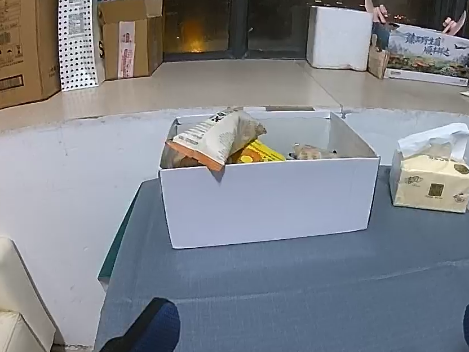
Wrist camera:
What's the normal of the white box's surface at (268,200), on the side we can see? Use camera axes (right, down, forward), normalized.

x=0.07, y=0.48, z=-0.88

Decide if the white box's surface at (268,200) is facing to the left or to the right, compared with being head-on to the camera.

Right

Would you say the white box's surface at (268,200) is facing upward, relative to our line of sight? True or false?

False

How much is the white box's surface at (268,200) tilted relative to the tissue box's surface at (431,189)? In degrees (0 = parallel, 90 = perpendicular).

21 degrees

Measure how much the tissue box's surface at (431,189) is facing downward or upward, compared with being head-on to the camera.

30 degrees down

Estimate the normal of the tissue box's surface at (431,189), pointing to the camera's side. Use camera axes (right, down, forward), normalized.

x=-0.29, y=0.45, z=-0.84

